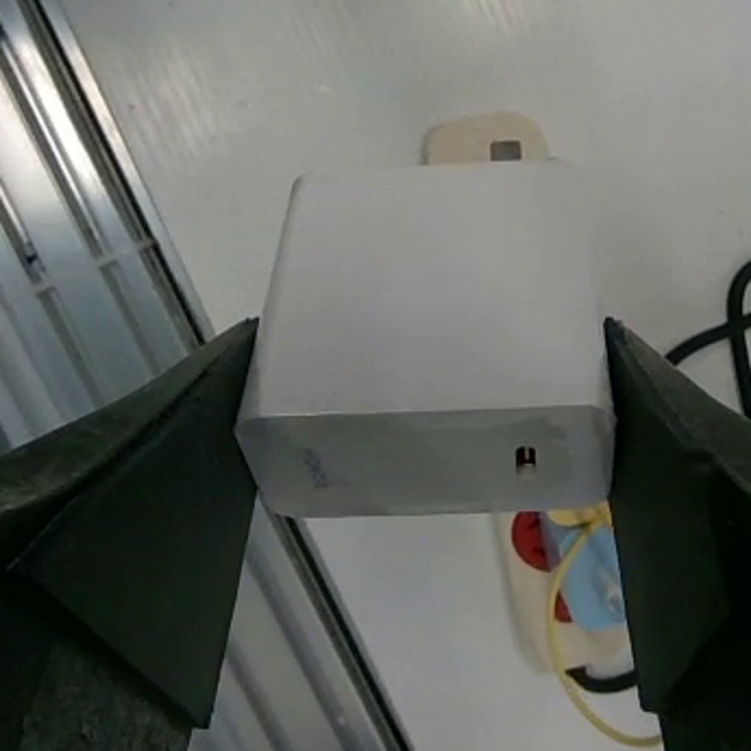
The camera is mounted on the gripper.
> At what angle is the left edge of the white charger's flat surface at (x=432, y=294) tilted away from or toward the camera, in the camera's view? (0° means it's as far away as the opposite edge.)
7° away from the camera.
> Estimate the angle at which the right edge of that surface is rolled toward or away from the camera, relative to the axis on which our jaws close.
3° toward the camera.
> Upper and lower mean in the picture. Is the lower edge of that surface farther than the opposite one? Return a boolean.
False
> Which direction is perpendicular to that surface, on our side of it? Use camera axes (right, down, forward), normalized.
(-0.14, -0.60, -0.79)
